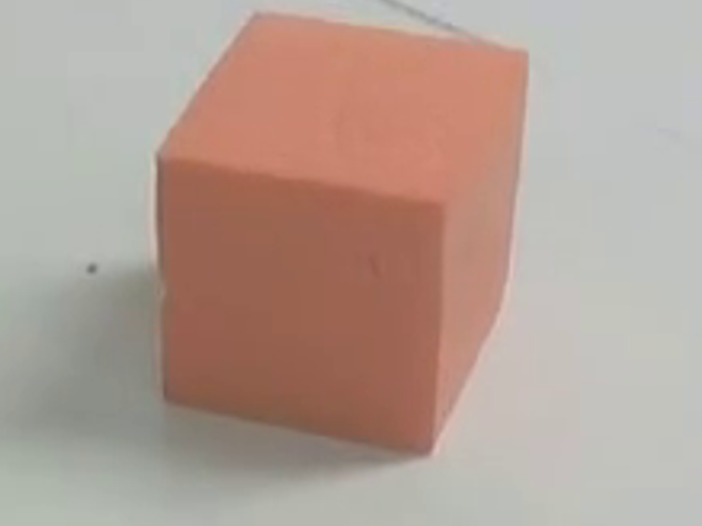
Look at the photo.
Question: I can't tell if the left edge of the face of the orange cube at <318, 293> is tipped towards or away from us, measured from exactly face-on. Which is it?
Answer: away

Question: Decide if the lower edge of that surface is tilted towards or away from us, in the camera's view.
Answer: away

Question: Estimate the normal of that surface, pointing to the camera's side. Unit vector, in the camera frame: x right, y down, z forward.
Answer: (-0.30, 0.52, -0.80)

